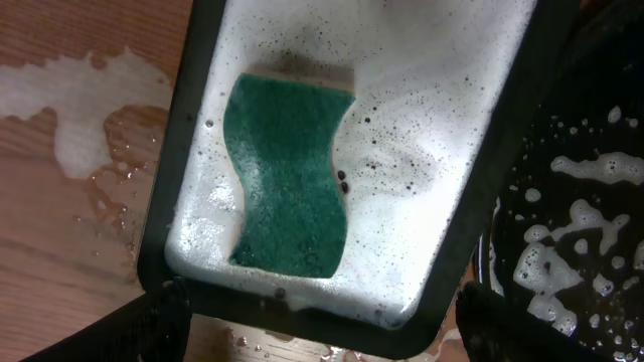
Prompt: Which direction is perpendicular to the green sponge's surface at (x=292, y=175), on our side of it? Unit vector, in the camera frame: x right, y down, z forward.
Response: [0.09, 0.20, -0.98]

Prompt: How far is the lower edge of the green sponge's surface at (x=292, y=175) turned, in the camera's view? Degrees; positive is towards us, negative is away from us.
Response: -10

